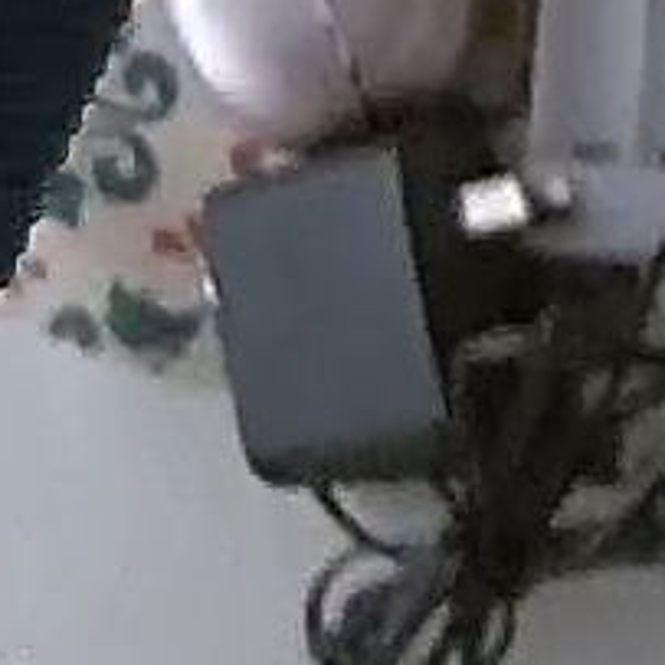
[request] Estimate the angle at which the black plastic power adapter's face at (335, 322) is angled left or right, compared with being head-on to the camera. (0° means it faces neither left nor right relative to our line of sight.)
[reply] 40° left
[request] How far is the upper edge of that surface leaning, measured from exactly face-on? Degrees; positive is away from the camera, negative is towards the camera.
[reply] 0
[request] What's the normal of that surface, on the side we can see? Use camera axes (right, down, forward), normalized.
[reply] [-0.64, 0.00, -0.77]
